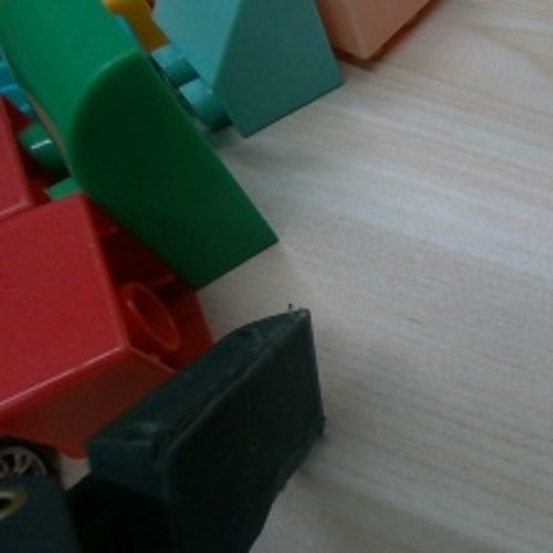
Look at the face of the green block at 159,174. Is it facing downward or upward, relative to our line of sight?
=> Downward.
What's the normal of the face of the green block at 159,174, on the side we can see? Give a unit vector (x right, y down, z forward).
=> x=0.44, y=0.66, z=-0.61
